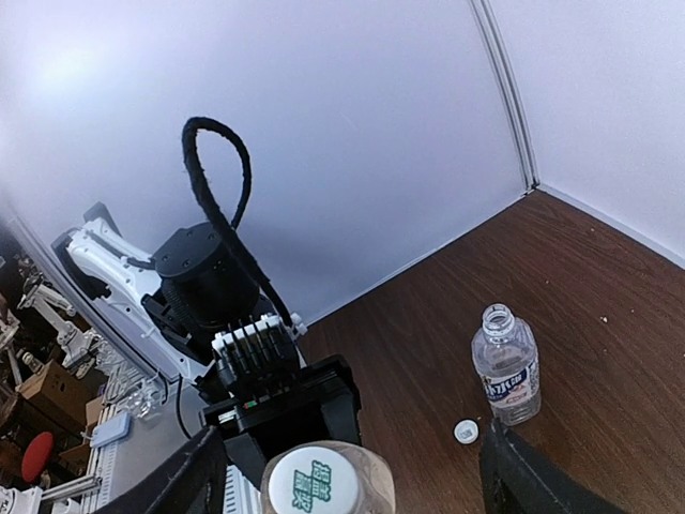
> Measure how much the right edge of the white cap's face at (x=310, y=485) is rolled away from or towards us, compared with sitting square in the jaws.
1° towards us
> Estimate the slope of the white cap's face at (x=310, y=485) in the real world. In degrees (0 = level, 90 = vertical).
25°
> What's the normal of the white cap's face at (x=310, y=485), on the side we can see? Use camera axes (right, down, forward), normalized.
x=-0.06, y=-0.67, z=-0.74
